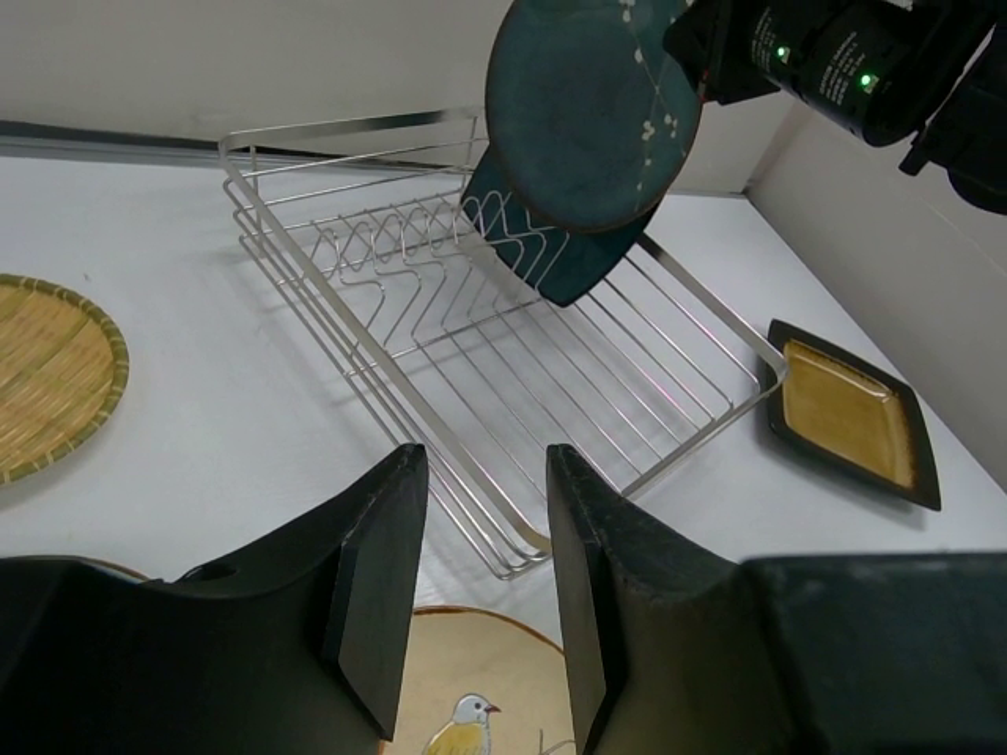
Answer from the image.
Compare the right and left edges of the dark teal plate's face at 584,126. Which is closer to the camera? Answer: right
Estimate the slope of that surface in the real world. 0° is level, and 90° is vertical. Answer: 80°
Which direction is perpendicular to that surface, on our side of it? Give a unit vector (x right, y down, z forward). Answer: [-0.71, 0.16, -0.68]
